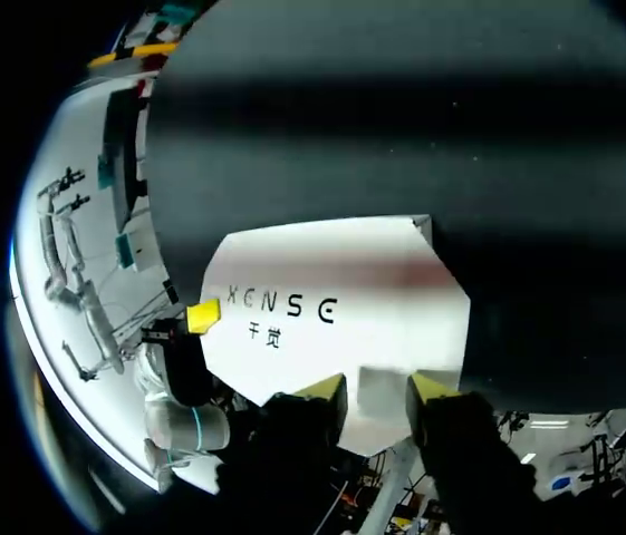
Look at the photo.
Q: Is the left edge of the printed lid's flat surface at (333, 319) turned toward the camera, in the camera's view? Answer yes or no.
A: No
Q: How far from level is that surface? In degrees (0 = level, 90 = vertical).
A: 33 deg
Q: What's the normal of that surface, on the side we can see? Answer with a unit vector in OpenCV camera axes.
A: x=-0.61, y=-0.19, z=-0.77
